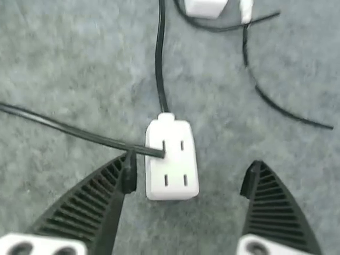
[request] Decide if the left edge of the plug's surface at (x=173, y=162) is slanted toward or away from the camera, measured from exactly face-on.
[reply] toward
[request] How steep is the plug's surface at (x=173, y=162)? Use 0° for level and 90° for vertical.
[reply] 6 degrees
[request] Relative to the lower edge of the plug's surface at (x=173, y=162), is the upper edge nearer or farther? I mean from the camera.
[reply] farther
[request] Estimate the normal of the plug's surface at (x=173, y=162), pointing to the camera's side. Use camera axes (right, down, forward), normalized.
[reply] x=0.16, y=-0.33, z=-0.93
